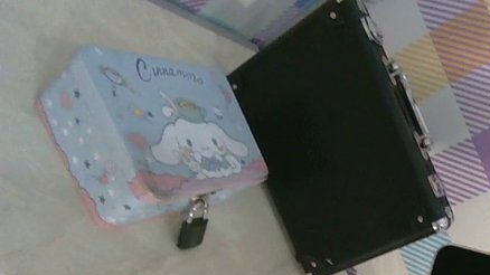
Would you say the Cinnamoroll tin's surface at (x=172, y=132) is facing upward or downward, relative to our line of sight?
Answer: Upward.
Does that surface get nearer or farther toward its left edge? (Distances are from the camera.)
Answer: Nearer.
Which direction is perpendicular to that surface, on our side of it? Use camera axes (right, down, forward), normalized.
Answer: x=0.71, y=-0.45, z=-0.53
